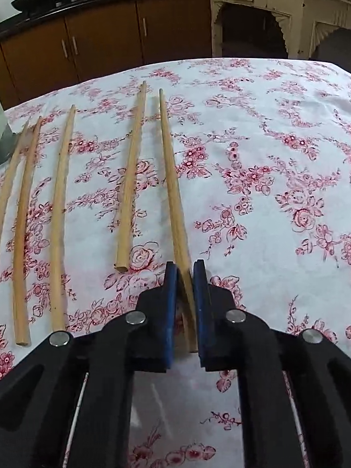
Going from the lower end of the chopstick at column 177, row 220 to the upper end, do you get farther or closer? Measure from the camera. farther
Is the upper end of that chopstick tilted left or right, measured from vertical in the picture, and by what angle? 8 degrees left
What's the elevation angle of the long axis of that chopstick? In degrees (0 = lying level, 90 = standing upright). 1 degree
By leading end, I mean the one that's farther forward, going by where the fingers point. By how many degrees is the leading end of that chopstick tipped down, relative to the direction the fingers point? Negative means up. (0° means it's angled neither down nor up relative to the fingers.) -35
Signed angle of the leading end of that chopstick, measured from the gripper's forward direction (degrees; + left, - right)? 9
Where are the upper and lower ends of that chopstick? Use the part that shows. column 160, row 89 and column 196, row 351
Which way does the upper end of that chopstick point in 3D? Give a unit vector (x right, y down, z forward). (-0.10, -0.82, 0.56)
